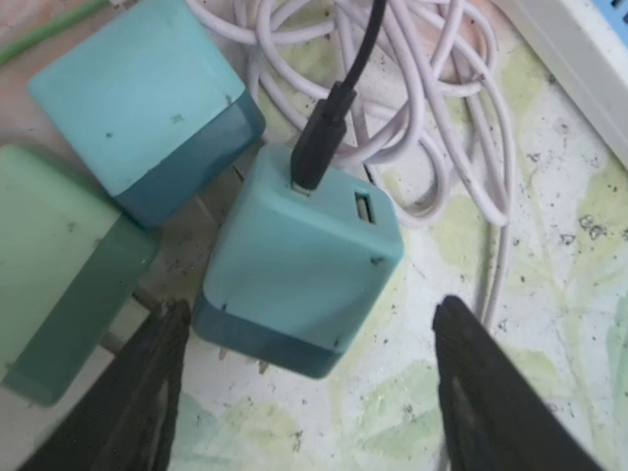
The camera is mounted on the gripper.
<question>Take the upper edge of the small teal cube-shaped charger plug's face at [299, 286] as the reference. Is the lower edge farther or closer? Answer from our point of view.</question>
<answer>Farther</answer>
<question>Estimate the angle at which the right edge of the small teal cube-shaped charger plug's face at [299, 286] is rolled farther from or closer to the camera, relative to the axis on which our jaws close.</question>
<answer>0 degrees</answer>
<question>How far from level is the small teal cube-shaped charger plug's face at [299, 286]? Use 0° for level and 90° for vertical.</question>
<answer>27 degrees</answer>
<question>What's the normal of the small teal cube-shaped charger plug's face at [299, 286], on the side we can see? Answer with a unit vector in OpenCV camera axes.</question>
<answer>[0.02, 0.57, -0.82]</answer>
